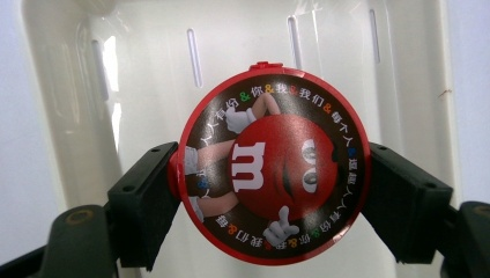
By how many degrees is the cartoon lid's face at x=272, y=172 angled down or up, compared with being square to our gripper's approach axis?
15 degrees up
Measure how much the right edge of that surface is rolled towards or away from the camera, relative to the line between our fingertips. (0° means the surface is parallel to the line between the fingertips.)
1 degree away from the camera
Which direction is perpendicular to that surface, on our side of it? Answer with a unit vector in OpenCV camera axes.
(0.02, 0.06, -1.00)
